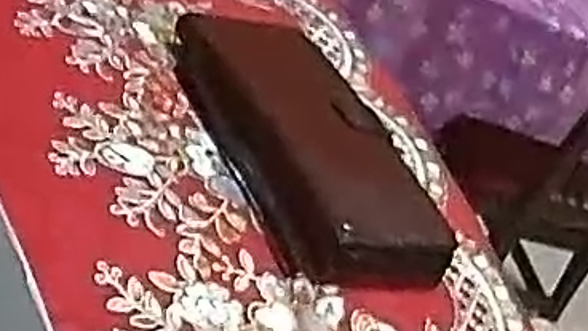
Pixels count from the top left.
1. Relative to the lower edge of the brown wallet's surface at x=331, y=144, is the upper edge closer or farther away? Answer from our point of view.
farther away
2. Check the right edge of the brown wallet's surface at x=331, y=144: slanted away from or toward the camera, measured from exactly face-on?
away
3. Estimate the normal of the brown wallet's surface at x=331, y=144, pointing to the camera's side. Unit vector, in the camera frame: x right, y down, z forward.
x=0.41, y=-0.77, z=-0.49
